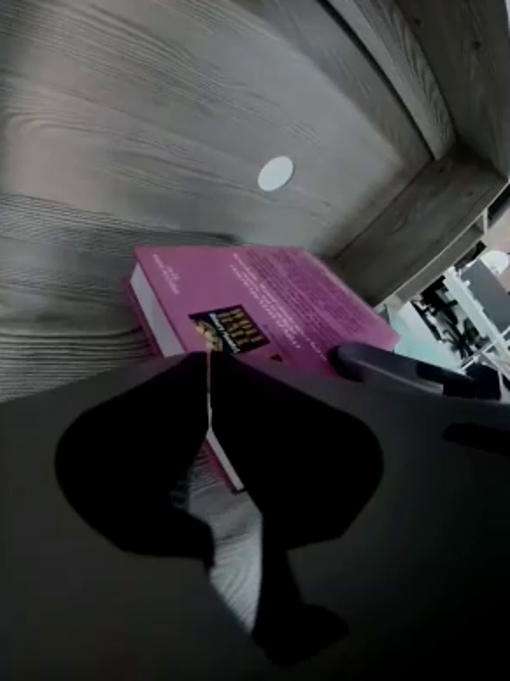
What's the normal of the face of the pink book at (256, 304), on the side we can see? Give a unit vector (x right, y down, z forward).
x=0.47, y=-0.54, z=-0.70
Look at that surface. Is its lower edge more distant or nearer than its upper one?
nearer
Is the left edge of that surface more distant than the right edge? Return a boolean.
false
